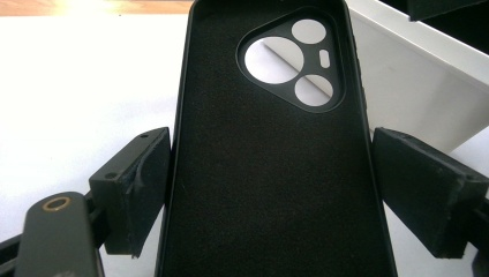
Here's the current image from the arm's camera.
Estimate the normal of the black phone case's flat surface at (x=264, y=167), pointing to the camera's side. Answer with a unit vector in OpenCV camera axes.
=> (-0.01, -0.40, -0.92)
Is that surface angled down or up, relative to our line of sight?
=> up
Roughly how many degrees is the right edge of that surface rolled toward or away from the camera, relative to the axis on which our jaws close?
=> toward the camera by 1 degree
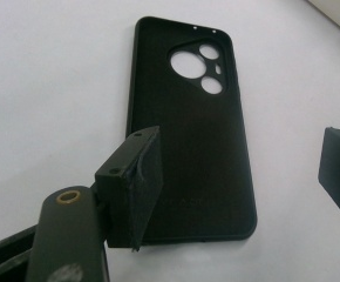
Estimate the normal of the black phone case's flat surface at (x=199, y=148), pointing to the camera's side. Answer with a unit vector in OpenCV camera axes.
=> (0.16, -0.47, -0.87)
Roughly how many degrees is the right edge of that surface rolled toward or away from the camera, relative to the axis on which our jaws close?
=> away from the camera by 18 degrees
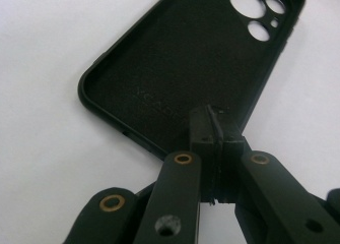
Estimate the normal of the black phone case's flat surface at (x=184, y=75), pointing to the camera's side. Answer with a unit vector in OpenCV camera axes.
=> (0.22, -0.34, -0.91)
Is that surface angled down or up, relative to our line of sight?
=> up
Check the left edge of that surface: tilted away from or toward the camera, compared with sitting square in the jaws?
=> toward the camera
